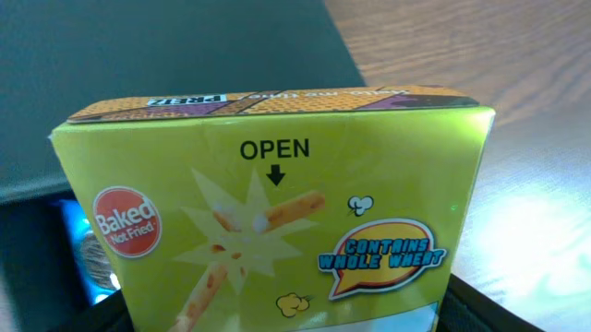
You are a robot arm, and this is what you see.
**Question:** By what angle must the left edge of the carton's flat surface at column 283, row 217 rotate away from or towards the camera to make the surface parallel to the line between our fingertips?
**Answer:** turn it away from the camera by 4 deg

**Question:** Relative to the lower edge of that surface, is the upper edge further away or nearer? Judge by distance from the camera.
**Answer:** nearer

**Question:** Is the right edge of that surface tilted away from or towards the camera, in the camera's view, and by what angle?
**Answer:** away by 2 deg

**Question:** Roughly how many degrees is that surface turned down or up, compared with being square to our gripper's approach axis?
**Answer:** up by 4 deg

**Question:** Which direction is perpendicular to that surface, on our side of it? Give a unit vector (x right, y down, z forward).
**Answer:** x=0.06, y=0.37, z=-0.93

